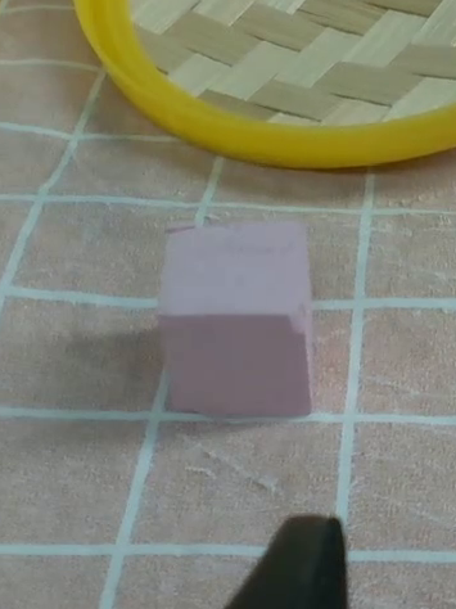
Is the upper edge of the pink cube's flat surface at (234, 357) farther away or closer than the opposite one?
Closer

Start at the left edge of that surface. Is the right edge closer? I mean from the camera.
Yes

